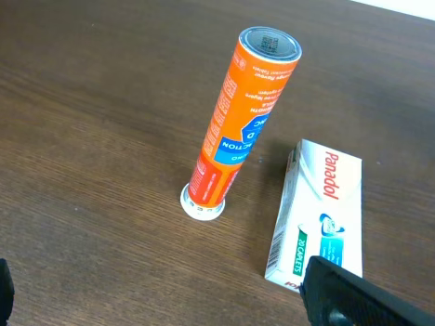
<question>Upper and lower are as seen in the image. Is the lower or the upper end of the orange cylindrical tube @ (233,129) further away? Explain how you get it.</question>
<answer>Ends: lower (194,217); upper (278,30)
Axis, upper to lower (right, down, forward): (-0.26, 0.59, 0.77)
Result: Lower.</answer>
